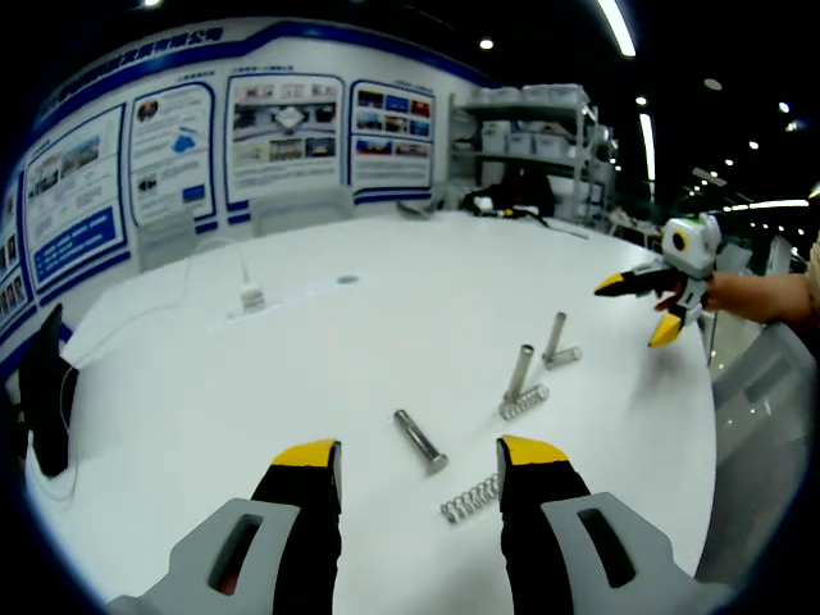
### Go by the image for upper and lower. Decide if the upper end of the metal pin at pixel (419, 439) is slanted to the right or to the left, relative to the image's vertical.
Left.

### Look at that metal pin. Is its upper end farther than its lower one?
Yes.

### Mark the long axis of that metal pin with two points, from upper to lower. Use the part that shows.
(396, 410) and (442, 468)

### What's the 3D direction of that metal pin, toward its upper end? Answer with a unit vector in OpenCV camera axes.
x=-0.48, y=-0.34, z=0.81

